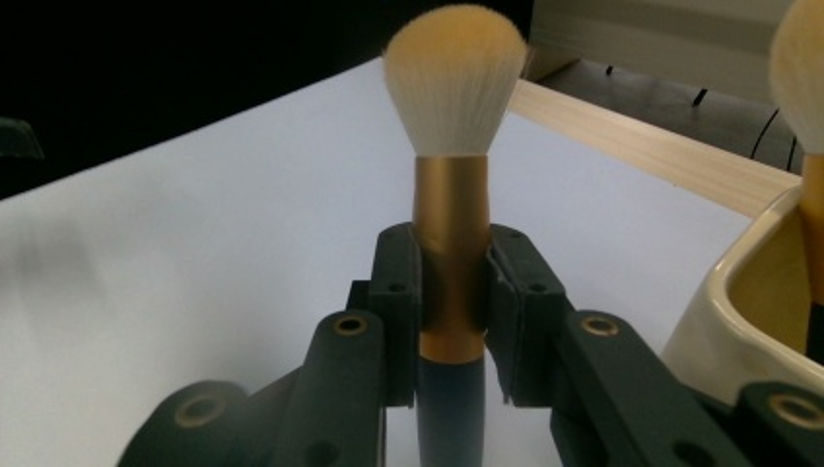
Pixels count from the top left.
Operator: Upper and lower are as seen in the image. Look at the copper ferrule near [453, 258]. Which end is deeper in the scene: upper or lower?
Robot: Lower.
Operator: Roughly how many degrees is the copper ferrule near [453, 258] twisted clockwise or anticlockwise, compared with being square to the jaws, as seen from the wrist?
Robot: Anticlockwise by 3 degrees.
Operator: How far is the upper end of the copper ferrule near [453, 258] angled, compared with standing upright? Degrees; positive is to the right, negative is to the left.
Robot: 2
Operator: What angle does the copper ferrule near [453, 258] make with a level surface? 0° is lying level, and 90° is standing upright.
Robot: 59 degrees.
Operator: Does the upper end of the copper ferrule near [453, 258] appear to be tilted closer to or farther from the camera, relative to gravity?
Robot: Farther.
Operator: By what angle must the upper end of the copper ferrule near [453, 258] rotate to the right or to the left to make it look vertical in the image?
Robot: Turn it right by 1 degree.
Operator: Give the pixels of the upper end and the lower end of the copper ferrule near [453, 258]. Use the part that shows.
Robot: [451, 156] and [455, 363]
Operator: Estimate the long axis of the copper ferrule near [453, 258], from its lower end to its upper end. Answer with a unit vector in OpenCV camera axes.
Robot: [-0.04, -0.98, -0.21]
